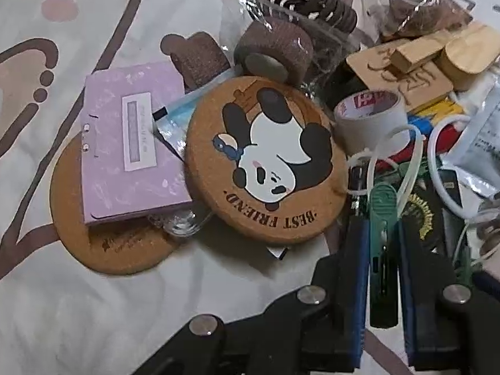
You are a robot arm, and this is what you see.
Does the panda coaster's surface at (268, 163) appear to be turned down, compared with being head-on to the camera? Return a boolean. false
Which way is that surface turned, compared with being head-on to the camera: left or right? right
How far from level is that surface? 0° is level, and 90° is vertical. 24 degrees
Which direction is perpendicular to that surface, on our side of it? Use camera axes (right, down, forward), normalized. x=0.39, y=-0.38, z=-0.84
